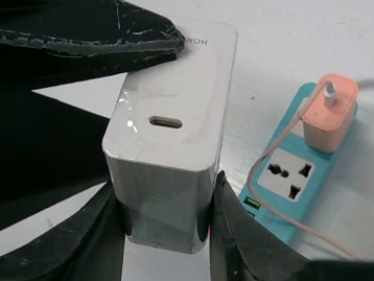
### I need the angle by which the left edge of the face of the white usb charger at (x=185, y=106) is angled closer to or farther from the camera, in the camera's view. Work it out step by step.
Normal (right, down, forward): x=0.00, y=-0.56, z=-0.83
Result: 1 degree farther from the camera

